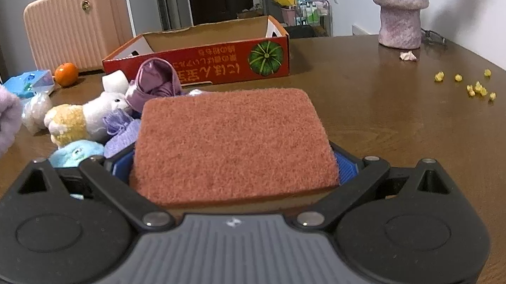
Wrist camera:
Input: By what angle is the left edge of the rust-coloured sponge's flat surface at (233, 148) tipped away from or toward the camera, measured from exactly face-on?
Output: 1 degree toward
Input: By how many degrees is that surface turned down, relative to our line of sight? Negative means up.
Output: -36
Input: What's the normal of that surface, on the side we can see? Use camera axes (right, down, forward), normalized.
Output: [0.07, -0.61, -0.79]
